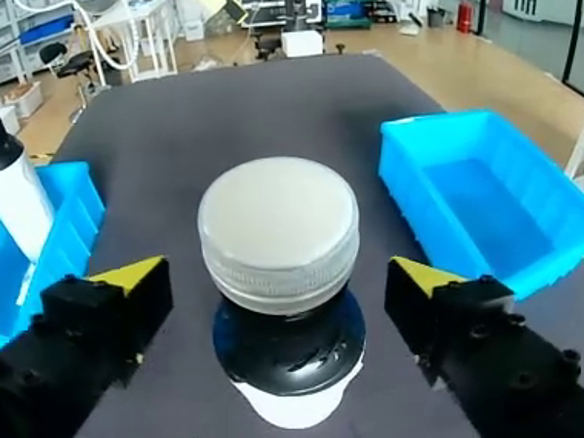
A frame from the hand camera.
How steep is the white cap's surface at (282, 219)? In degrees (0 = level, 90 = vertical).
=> 7 degrees
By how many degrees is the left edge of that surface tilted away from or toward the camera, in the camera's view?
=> 3 degrees away
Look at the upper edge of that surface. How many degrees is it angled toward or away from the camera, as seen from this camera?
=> 37 degrees away
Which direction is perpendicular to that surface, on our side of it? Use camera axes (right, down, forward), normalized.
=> [-0.01, -0.60, -0.80]
